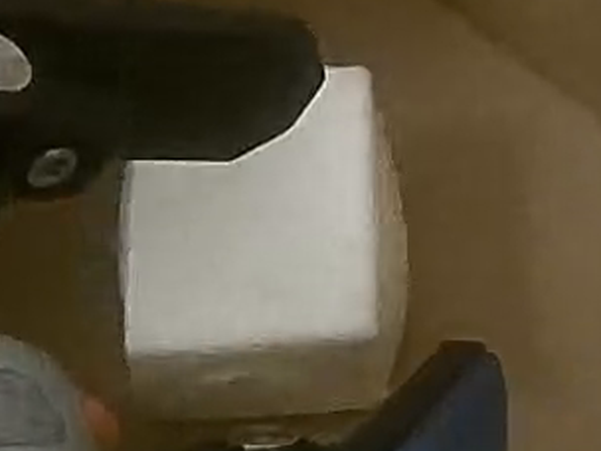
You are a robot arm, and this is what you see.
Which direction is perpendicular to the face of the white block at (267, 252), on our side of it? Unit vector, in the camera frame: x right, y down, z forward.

(-0.15, -0.45, -0.88)

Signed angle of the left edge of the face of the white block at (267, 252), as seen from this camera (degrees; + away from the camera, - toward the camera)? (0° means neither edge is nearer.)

11

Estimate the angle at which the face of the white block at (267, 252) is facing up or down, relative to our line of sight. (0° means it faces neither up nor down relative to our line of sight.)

up by 26°

